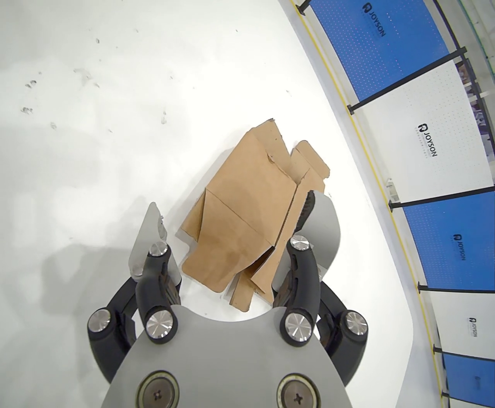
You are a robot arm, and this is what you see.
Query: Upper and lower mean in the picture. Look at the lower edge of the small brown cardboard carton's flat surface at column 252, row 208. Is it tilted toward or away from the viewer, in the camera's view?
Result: Toward.
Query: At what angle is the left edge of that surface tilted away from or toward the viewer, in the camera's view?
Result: 38° toward.
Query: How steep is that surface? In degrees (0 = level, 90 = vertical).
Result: 1°.
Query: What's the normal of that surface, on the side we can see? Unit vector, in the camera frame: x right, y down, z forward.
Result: [0.58, -0.18, -0.79]
